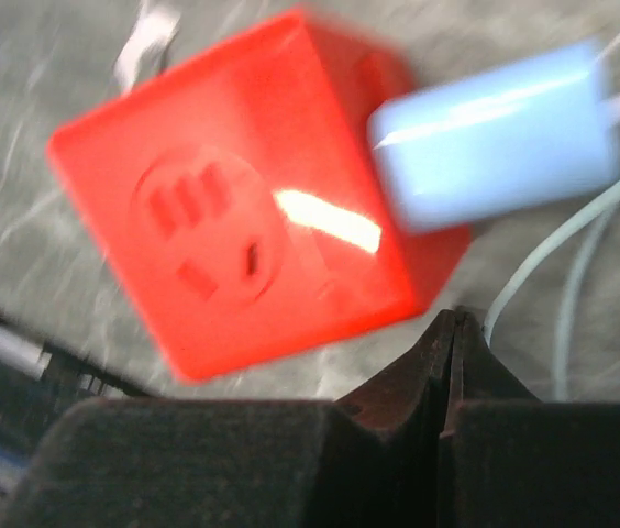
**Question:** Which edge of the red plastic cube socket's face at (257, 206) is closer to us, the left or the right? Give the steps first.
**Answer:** Normal (right, down, forward): (-0.44, 0.30, -0.84)
Result: right

